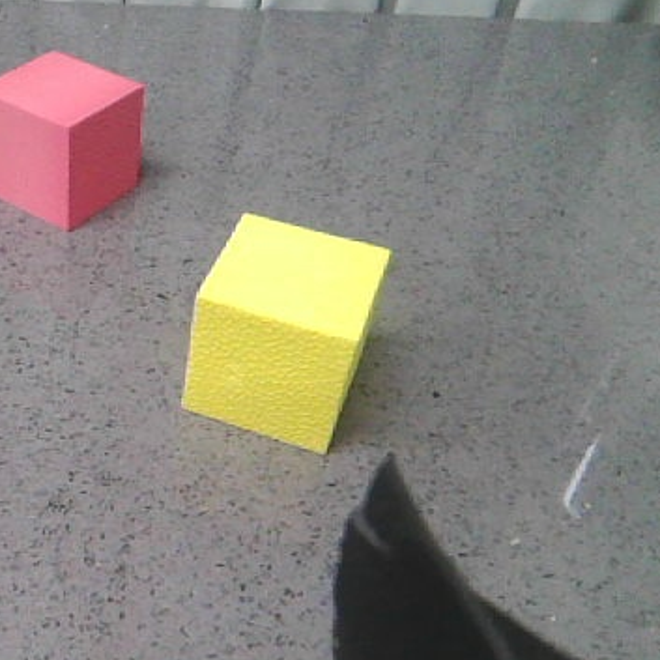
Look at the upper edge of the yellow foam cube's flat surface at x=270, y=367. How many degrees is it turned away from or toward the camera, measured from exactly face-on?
39° toward the camera.
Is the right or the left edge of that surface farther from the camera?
The left edge.
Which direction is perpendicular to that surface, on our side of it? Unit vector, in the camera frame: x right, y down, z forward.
[-0.23, 0.58, -0.78]
